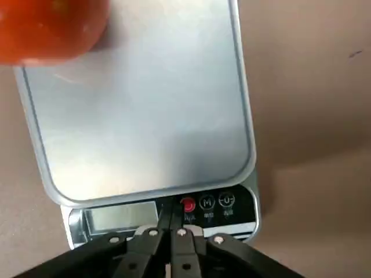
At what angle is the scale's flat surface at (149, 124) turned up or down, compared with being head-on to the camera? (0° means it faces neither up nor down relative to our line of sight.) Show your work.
Normal (right, down, forward): (-0.02, 0.10, -0.99)
Result: 2 degrees down
